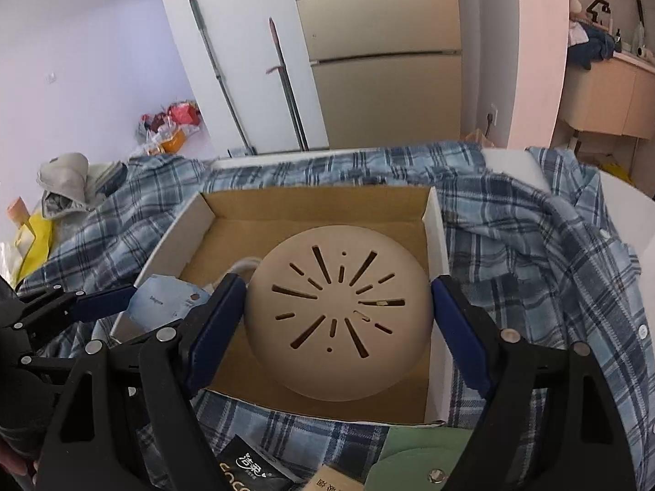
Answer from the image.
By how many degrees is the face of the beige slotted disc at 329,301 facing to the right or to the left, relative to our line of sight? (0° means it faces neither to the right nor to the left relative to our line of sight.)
left by 6 deg
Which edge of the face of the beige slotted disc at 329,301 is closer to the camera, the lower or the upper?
lower
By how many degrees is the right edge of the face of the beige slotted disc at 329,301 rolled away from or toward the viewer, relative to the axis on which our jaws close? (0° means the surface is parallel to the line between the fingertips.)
toward by 4 deg
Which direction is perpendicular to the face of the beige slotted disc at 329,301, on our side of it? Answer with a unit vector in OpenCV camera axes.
x=-0.10, y=-0.54, z=-0.84
